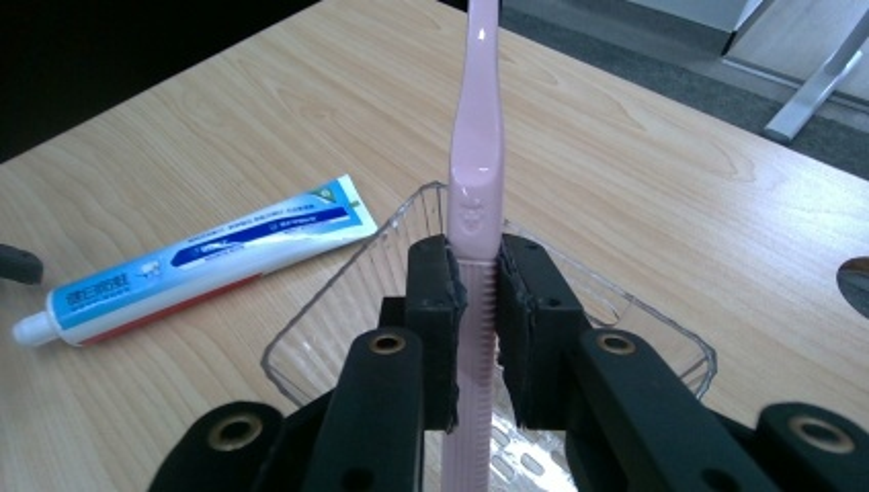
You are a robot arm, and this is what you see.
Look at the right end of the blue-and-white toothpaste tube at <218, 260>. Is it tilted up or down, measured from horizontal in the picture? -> up
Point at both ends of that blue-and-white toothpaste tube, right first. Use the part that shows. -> <365, 201> and <16, 339>
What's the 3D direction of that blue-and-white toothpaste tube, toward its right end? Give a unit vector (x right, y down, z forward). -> (0.86, -0.39, 0.31)
